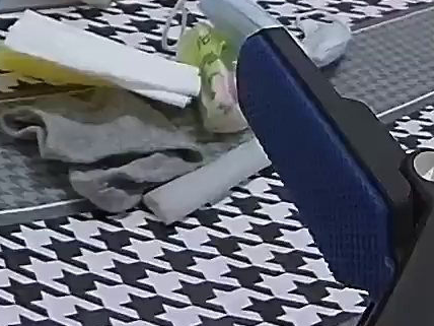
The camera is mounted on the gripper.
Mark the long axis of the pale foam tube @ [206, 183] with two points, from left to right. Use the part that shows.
[149, 215] and [263, 148]
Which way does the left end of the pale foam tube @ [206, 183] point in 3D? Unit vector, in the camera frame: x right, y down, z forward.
(-0.68, 0.39, -0.62)
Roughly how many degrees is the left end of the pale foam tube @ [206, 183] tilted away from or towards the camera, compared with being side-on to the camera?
37° towards the camera.
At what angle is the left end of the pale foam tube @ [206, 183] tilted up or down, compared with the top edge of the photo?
31° down.
